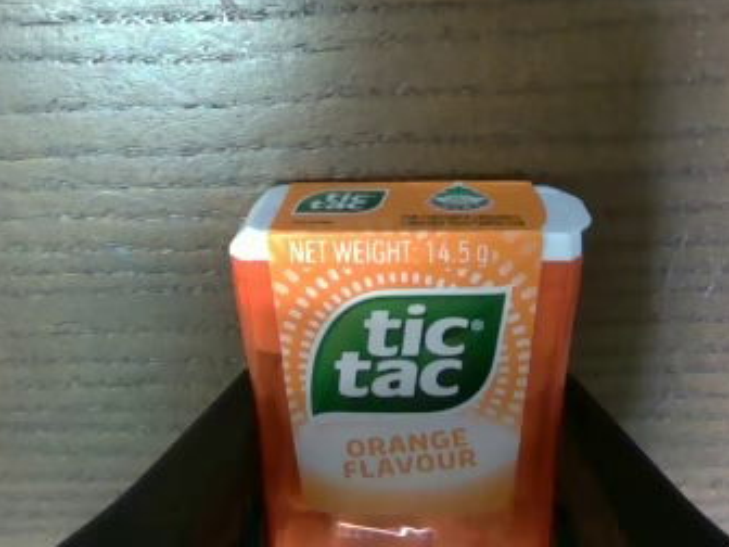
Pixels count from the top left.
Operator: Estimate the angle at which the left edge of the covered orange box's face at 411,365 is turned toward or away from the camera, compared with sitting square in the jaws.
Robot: toward by 4°
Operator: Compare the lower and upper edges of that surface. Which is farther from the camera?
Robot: lower
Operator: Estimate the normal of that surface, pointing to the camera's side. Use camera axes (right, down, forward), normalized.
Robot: (-0.04, 0.39, -0.92)
